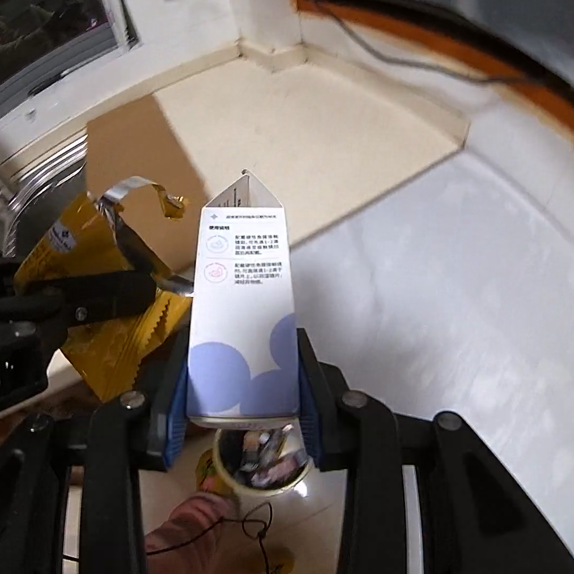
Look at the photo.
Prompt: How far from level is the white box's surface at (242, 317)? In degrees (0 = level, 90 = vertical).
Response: 10 deg

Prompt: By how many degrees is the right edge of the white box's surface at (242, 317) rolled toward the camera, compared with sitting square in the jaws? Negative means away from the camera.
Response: 2

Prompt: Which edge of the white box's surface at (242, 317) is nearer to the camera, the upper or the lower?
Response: Lower

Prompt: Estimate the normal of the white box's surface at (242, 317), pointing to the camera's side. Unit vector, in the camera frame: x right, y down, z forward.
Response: x=0.09, y=-0.48, z=-0.87

